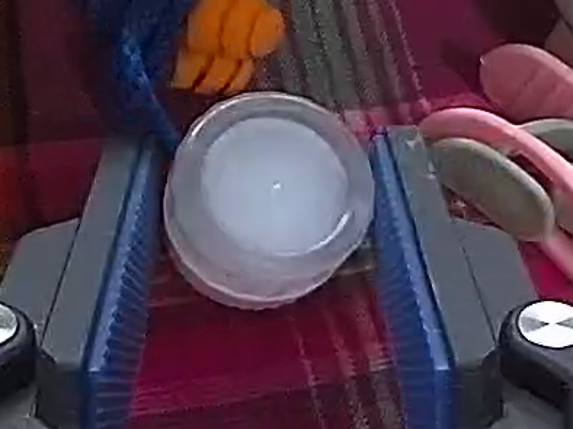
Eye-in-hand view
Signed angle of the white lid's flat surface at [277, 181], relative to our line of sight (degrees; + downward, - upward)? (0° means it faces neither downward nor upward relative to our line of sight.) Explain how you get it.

Normal (right, down, forward): (0.22, -0.21, -0.95)
Result: -14

